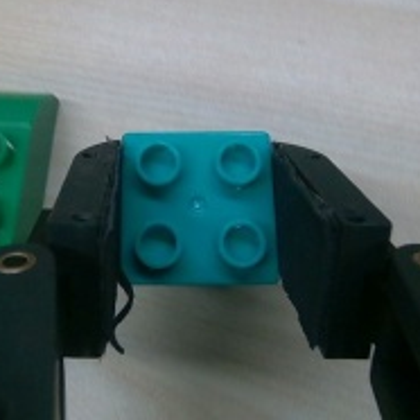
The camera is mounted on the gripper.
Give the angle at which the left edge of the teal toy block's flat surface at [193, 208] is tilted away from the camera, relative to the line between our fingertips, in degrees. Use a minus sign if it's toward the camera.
2
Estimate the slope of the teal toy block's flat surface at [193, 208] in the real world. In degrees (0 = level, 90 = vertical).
5°.
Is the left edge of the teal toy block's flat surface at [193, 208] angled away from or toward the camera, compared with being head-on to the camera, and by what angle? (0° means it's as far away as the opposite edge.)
Toward by 2°.
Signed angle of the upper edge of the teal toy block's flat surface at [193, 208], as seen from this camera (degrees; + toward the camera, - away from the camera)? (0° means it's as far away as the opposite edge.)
-8
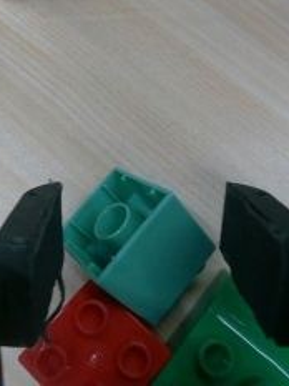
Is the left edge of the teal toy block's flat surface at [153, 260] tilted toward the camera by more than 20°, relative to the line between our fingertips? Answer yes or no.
Yes.
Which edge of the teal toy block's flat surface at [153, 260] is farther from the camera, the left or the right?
Right.
